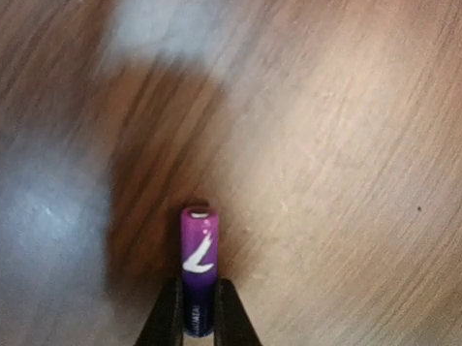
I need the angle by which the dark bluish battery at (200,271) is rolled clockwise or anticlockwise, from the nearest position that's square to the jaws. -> 1° clockwise
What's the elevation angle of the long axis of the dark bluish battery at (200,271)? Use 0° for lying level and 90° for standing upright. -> 2°
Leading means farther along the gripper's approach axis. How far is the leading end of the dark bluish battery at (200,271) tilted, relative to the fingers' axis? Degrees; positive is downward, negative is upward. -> -71
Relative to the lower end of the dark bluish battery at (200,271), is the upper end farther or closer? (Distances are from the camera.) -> Closer
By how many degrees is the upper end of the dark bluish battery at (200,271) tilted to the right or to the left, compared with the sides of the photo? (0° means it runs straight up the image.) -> 1° to the right
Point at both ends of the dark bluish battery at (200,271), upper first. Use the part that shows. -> (201,207) and (198,336)
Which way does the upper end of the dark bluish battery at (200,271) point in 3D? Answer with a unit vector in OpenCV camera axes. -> (0.03, -0.97, -0.25)
